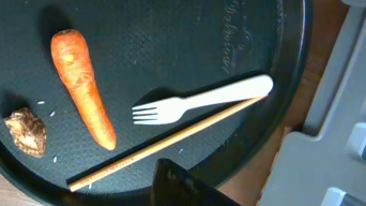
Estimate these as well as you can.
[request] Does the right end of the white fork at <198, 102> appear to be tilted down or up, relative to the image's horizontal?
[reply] up
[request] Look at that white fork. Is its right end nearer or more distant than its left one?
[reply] more distant
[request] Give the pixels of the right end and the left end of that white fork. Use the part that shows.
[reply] <273, 82> and <133, 119>
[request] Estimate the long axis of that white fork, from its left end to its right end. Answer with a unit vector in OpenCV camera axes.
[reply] (0.82, -0.25, 0.51)
